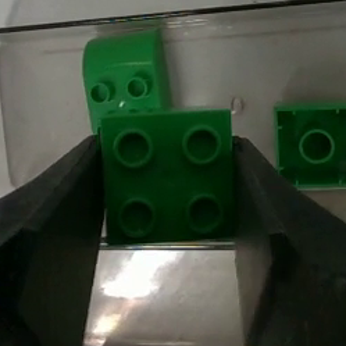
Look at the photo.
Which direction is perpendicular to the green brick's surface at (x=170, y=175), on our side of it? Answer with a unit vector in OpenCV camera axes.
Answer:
x=-0.10, y=0.02, z=-0.99
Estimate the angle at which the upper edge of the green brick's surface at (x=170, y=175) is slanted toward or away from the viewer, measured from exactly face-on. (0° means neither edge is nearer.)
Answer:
toward the viewer by 2°
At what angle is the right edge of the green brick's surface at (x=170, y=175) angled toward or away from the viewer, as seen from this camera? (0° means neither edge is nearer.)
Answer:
toward the viewer by 6°
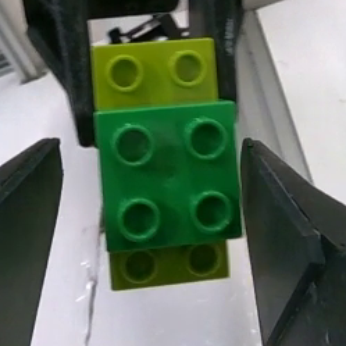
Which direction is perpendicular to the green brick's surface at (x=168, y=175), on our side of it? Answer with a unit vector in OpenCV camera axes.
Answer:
x=0.02, y=0.20, z=-0.98
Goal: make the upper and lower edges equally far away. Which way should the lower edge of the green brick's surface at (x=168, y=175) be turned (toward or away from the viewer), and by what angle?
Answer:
turn it toward the viewer by 12°
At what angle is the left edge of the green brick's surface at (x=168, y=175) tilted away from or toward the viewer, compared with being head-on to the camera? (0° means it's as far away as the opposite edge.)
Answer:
toward the viewer by 1°
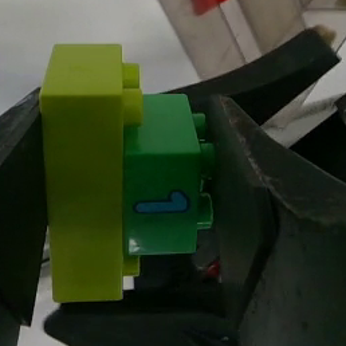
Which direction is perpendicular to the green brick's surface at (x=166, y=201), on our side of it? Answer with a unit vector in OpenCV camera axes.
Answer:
x=0.09, y=0.53, z=-0.84
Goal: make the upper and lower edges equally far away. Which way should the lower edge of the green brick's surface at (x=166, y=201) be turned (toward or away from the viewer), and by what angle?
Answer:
turn it toward the viewer by 35°
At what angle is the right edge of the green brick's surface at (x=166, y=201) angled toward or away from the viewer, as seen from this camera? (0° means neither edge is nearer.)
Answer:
away from the viewer by 6°
